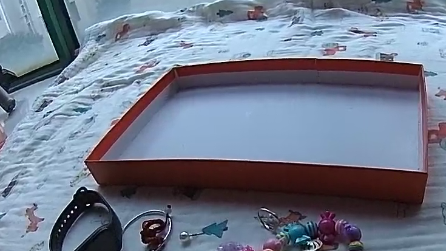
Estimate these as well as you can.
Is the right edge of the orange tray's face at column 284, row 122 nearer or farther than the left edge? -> Nearer.
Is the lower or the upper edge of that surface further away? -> Upper.
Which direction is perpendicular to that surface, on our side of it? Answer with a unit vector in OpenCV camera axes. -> x=-0.25, y=-0.83, z=-0.51
